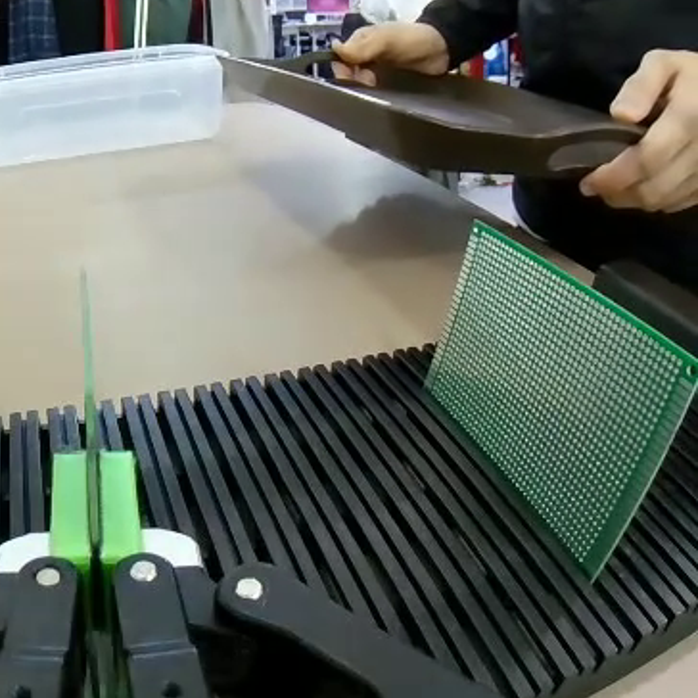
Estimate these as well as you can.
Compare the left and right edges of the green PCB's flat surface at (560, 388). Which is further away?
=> Left
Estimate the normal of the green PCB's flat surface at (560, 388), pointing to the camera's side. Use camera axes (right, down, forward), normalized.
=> [-0.86, -0.04, -0.50]
